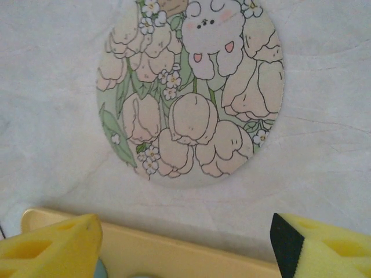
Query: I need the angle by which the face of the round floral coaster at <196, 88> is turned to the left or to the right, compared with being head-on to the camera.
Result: 23 deg to the left
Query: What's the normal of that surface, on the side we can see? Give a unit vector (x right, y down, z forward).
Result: [-0.43, 0.08, -0.90]
